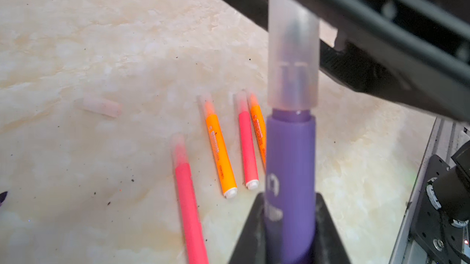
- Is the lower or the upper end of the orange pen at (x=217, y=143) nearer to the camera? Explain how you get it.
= Ends: upper (x=205, y=93); lower (x=231, y=197)
Axis, lower to upper (right, down, forward): x=-0.29, y=-0.82, z=0.49
Result: lower
